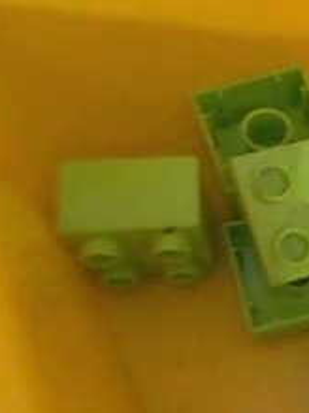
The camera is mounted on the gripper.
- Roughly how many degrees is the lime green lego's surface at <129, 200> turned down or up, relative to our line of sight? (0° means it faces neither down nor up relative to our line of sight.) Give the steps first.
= Normal (right, down, forward): x=-0.20, y=-0.42, z=-0.89
Result: 26 deg up
